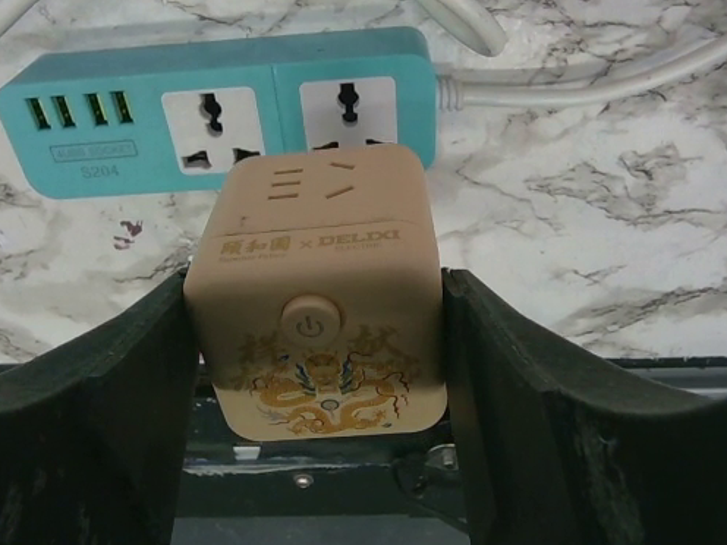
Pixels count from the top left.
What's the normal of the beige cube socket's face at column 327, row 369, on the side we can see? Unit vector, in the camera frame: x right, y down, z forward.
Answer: x=0.01, y=0.58, z=-0.82
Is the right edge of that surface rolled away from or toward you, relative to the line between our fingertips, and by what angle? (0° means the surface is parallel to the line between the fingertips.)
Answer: 0°
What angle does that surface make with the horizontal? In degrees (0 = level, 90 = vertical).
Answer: 4°
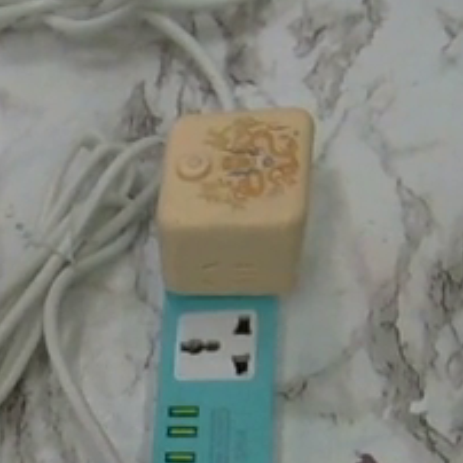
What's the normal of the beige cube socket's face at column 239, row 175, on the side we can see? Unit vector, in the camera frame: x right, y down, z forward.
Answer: x=-0.03, y=-0.54, z=-0.84
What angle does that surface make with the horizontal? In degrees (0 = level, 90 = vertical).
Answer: 3°
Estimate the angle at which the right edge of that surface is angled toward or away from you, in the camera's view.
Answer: toward me by 2°
